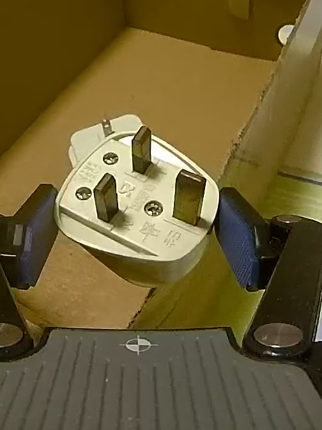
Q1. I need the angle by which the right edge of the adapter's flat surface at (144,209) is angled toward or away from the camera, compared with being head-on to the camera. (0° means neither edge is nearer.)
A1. 3 degrees toward the camera

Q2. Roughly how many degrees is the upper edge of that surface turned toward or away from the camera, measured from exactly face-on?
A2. 31 degrees away from the camera

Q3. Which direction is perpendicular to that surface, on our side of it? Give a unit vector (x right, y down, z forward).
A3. [-0.02, -0.50, -0.86]

